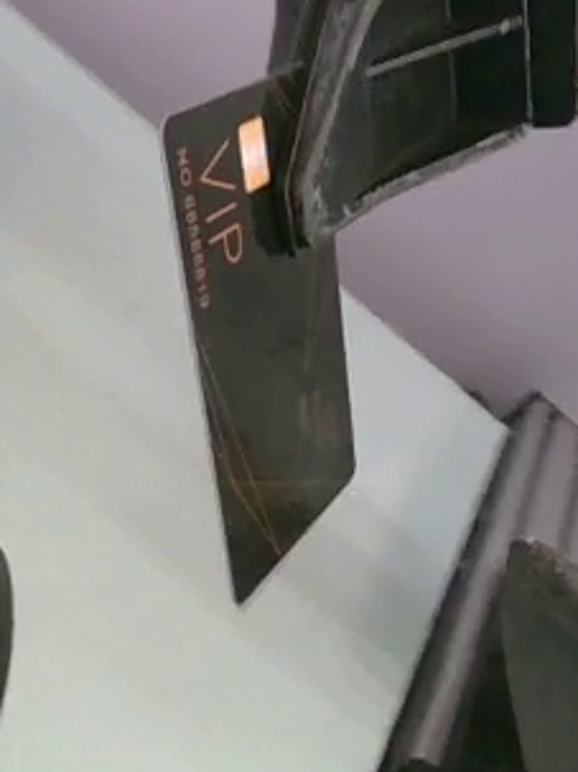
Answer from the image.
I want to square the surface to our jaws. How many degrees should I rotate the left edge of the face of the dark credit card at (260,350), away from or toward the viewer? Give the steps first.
Normal (right, down, forward): (0.86, 0.04, -0.50)
Line between the fingertips: (1.00, -0.01, 0.02)
Result: turn it 59 degrees away from the viewer
